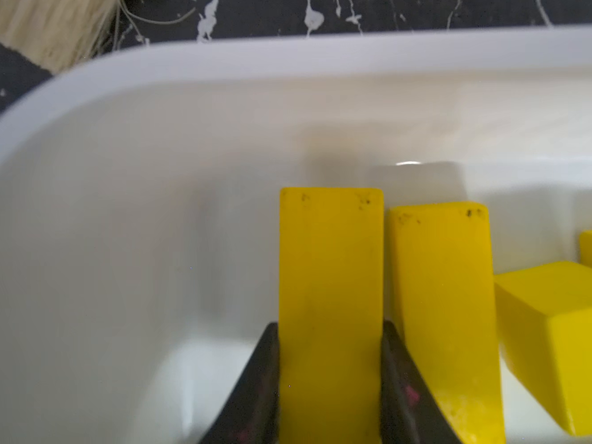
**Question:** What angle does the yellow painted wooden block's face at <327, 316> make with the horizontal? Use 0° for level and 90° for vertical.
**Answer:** 4°

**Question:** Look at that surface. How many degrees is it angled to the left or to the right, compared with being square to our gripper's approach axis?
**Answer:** 2° right

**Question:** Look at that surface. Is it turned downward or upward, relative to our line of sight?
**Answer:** down

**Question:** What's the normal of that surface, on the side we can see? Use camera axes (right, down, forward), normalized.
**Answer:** [-0.09, 0.07, -0.99]

